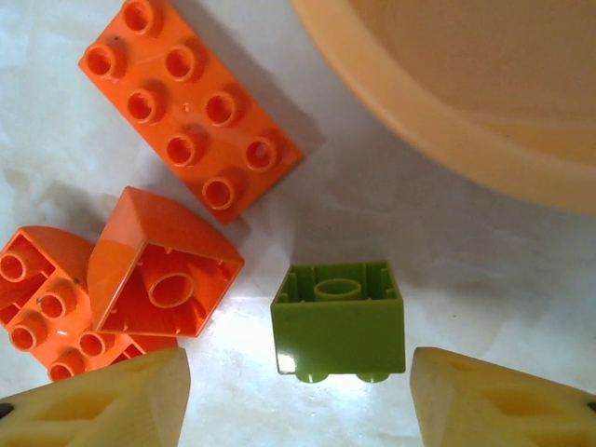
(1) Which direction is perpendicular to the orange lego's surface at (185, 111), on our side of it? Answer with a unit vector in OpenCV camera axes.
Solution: x=-0.12, y=0.22, z=-0.97
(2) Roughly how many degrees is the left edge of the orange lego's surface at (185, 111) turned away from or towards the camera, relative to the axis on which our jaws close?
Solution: 7° away
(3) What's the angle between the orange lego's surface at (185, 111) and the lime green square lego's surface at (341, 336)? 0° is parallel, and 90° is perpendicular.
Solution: 3°
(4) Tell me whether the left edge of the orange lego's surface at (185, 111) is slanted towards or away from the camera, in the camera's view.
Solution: away
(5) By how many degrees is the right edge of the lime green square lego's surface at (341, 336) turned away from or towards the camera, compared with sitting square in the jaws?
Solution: 7° towards
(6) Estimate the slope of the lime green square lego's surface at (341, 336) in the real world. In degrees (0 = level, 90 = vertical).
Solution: 2°
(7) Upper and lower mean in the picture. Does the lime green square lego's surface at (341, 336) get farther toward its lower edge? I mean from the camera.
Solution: yes
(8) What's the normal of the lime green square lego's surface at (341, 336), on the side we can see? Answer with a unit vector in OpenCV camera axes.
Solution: x=-0.12, y=0.17, z=-0.98
